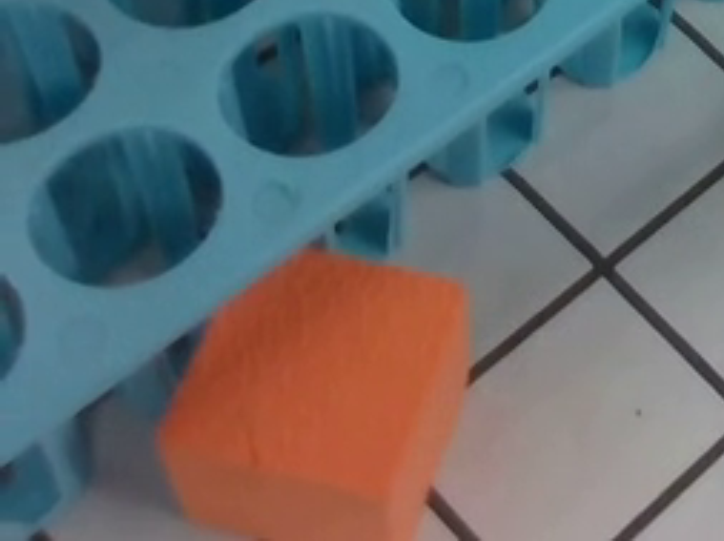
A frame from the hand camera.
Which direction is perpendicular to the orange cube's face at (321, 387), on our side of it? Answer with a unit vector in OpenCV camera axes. [-0.06, -0.47, -0.88]
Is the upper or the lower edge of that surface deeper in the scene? Upper.
